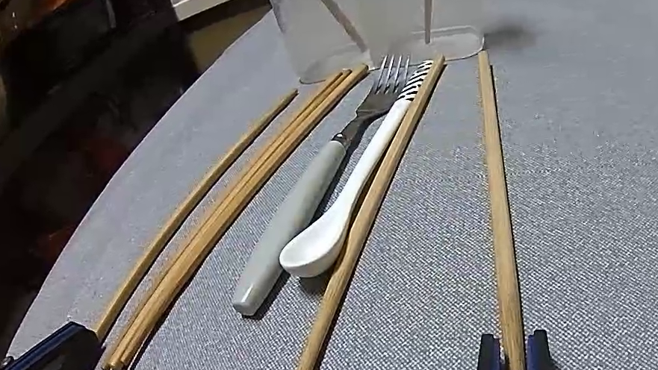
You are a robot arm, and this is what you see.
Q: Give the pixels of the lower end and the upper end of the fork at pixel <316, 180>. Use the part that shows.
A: <235, 309> and <409, 59>
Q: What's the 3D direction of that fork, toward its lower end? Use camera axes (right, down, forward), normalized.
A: (-0.40, 0.59, -0.70)
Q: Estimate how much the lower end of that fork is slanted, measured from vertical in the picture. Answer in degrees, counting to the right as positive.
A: -35
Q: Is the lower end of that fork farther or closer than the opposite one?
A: Closer
